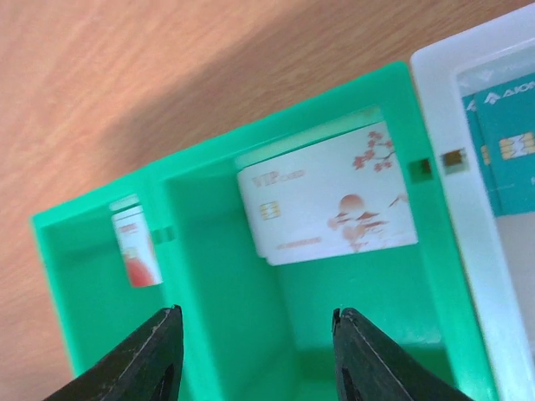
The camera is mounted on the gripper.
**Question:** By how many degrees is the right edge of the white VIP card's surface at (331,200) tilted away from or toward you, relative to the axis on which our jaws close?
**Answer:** 29 degrees toward me

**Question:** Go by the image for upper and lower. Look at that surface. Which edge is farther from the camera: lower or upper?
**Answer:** The lower edge

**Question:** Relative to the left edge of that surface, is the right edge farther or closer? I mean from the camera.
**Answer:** Closer

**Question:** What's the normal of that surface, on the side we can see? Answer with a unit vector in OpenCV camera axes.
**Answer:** (-0.46, 0.17, -0.87)

